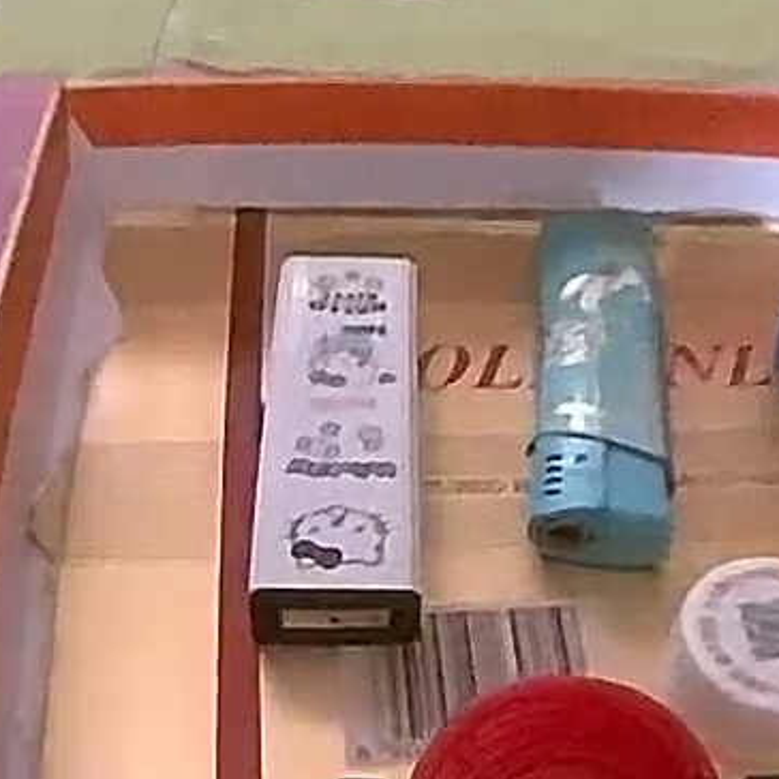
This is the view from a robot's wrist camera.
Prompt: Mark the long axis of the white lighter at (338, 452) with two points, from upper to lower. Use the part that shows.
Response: (343, 255) and (338, 648)

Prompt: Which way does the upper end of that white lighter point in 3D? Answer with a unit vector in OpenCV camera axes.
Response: (-0.02, -0.69, 0.72)

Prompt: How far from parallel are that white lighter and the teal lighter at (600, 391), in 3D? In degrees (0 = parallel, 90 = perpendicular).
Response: 8°.

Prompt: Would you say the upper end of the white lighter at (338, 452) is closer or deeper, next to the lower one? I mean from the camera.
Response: Deeper.

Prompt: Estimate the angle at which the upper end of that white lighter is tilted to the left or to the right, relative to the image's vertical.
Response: To the right by 1°.

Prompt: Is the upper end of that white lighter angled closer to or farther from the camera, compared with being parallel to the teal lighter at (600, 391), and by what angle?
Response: 0°.

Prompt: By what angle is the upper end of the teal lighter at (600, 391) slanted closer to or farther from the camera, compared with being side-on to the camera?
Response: Farther from the camera by 48°.

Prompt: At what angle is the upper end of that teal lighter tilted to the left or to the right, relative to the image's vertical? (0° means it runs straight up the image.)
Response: 0°.

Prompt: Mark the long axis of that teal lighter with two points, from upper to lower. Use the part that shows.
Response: (601, 210) and (600, 572)

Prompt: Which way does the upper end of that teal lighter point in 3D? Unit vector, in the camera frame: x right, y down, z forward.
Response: (0.12, -0.68, 0.73)

